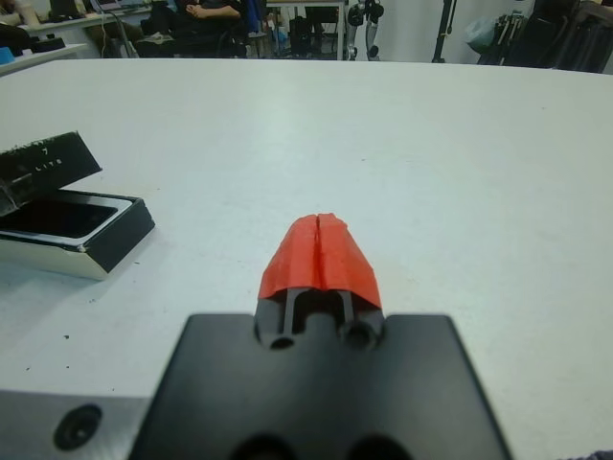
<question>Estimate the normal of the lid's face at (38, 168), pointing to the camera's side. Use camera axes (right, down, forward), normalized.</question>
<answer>[0.92, 0.05, -0.38]</answer>
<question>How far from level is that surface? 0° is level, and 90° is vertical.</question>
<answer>81°</answer>
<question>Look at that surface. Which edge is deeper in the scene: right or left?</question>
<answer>right</answer>
